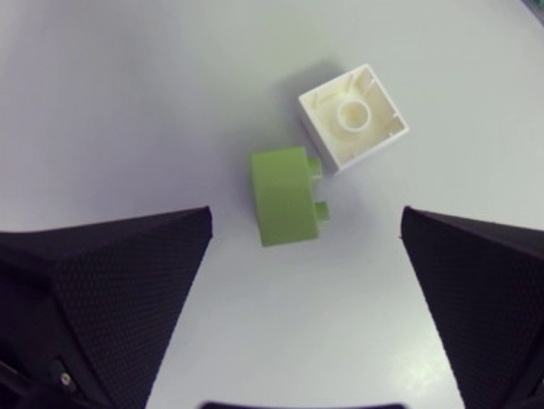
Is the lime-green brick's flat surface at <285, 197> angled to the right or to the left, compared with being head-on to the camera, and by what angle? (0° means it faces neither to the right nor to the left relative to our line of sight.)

1 degree left

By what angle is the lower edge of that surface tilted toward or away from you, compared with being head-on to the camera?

4 degrees toward

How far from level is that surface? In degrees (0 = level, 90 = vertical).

1 degree

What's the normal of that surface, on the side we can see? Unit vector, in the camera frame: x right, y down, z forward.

x=-0.06, y=-0.04, z=-1.00

